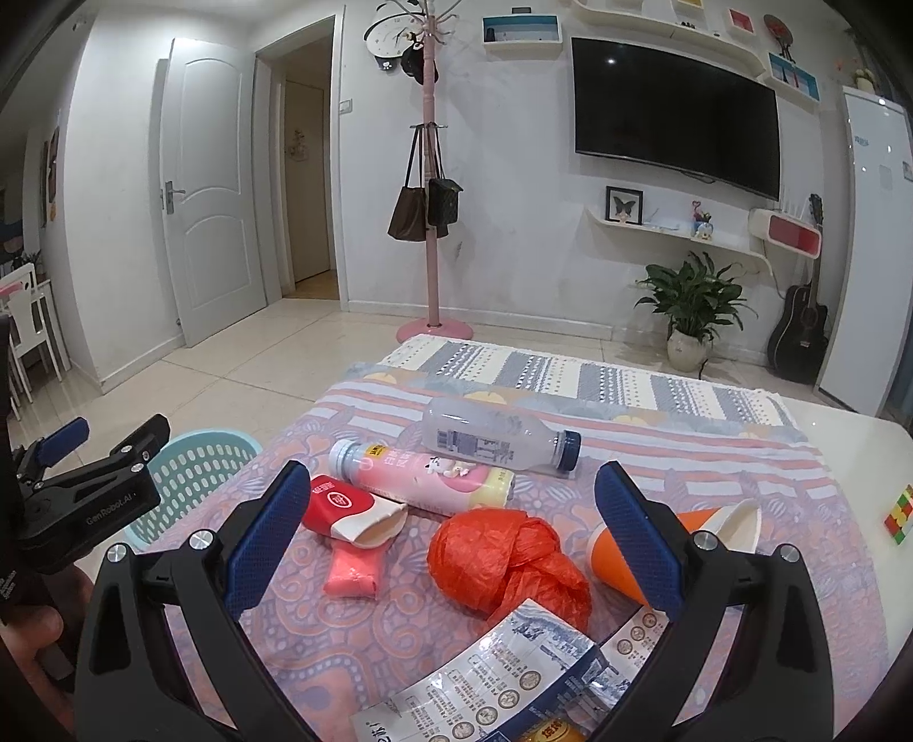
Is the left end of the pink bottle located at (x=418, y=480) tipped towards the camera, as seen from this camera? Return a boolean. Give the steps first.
Ends: left (x=328, y=455); right (x=509, y=499)
Axis, right to left (right, down, forward): [-0.94, -0.11, 0.32]
Result: false
